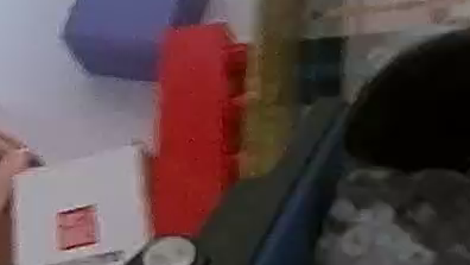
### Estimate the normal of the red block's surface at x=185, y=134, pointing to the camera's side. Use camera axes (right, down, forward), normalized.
x=-0.34, y=-0.44, z=-0.83

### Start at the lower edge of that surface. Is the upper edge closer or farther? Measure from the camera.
Farther

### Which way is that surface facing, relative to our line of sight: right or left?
Left

